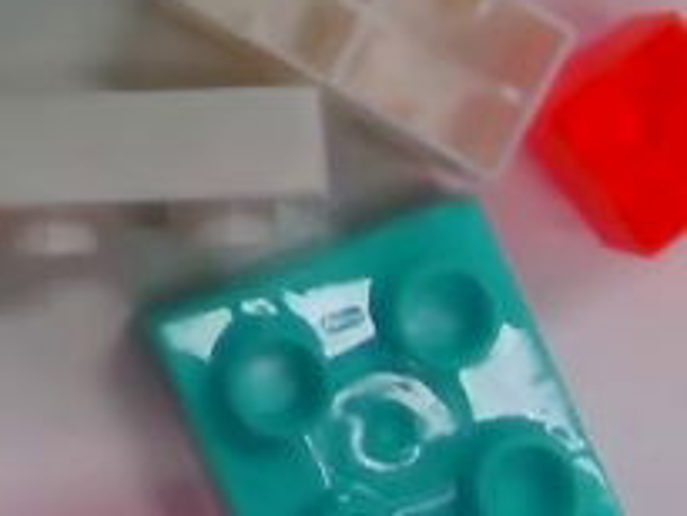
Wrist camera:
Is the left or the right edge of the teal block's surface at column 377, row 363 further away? right
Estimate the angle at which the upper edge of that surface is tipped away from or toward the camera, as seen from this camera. toward by 4°
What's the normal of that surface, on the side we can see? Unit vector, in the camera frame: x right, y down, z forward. x=0.25, y=0.02, z=-0.97
